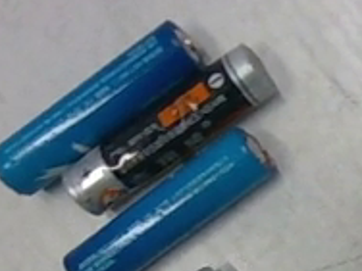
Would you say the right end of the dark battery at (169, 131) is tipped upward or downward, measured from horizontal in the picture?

up

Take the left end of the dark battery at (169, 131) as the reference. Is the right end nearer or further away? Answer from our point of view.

nearer

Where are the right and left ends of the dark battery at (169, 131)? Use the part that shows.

(263, 65) and (74, 199)

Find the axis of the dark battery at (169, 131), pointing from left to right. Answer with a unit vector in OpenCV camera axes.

[0.78, -0.57, -0.26]

